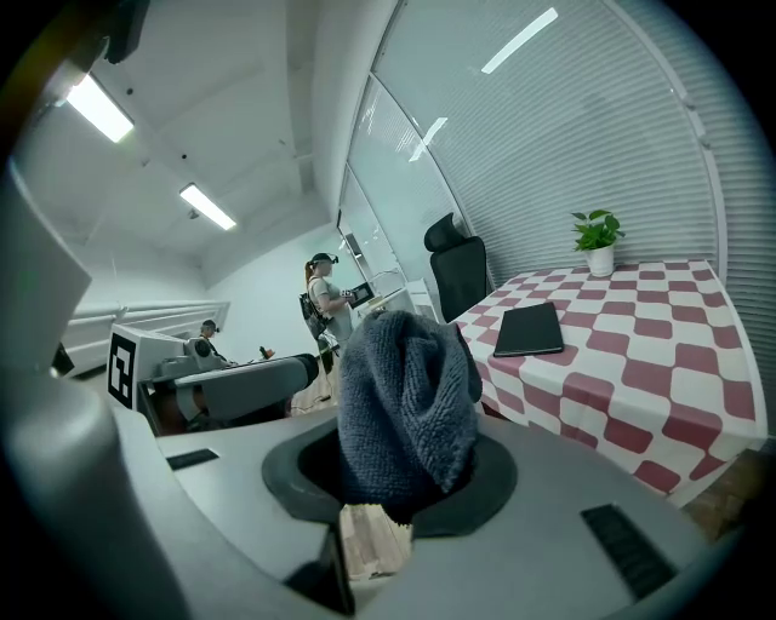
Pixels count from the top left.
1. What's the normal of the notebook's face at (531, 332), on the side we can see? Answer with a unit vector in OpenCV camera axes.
[-0.44, -0.88, -0.20]
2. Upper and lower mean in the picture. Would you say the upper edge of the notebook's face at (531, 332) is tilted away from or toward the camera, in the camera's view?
away
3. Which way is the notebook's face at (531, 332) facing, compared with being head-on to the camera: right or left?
left
